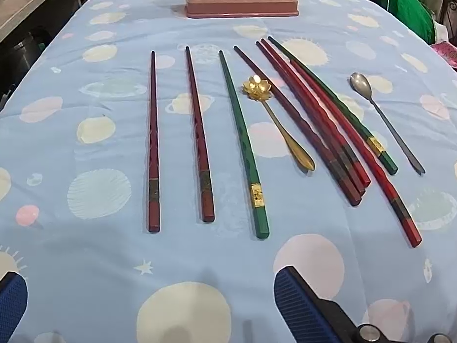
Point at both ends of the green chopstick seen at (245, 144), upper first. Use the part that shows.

(219, 51) and (264, 238)

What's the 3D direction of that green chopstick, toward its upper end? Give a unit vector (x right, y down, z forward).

x=-0.11, y=-0.74, z=0.66

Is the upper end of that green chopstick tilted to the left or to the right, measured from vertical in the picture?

Left

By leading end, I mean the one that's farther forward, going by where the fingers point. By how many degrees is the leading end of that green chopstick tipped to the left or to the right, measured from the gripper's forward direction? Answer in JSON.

{"direction": "right", "degrees": 5}

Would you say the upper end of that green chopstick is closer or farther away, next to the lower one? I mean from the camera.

Farther away

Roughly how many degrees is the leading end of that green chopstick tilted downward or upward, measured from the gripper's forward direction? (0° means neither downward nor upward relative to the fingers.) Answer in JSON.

{"direction": "up", "degrees": 35}

